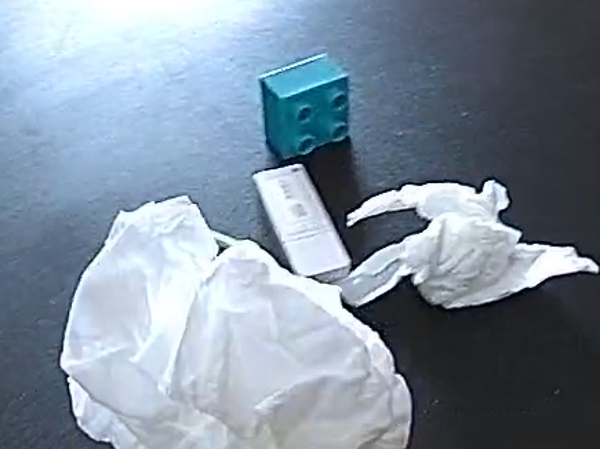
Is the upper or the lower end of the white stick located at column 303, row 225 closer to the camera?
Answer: The lower end
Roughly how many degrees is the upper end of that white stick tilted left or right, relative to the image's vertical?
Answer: Left by 28°
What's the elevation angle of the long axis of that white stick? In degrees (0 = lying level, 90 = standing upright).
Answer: 0°
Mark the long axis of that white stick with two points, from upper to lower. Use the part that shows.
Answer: column 271, row 164 and column 336, row 285
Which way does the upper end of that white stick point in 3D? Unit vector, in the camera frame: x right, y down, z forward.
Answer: [-0.35, -0.66, 0.67]
